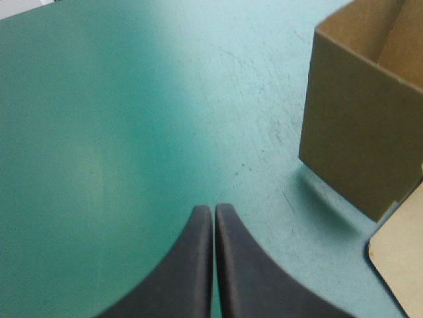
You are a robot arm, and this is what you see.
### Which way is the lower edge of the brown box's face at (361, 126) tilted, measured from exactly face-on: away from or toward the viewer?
Away from the viewer.

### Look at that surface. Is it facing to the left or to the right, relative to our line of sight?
To the left.

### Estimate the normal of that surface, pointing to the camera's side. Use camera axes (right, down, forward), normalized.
x=-0.78, y=0.59, z=-0.19

